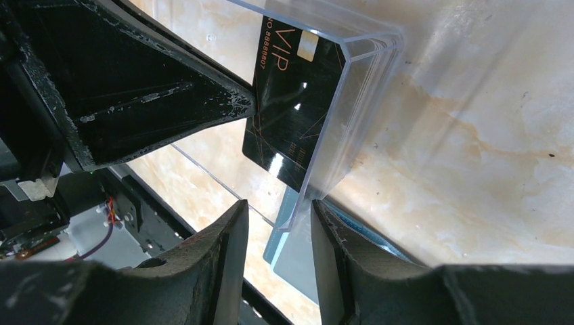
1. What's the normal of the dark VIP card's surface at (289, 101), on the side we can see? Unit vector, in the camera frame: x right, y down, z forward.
[-0.63, 0.33, -0.70]
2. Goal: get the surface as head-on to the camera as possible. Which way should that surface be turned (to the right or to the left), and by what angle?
Turn it 40° to the right
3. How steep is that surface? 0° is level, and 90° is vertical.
4°
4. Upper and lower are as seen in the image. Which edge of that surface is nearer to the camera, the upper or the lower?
The upper edge
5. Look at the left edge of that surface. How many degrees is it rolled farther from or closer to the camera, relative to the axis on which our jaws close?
40° farther from the camera
